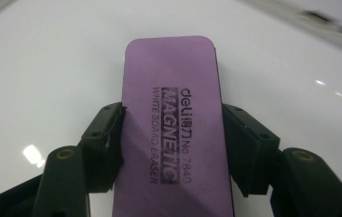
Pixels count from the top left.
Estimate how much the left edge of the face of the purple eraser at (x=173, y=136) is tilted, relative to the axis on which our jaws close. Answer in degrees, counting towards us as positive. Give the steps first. Normal (right, down, forward): [-0.02, -0.30, -0.95]
Line between the fingertips: [0.99, 0.01, 0.11]
Result: -7
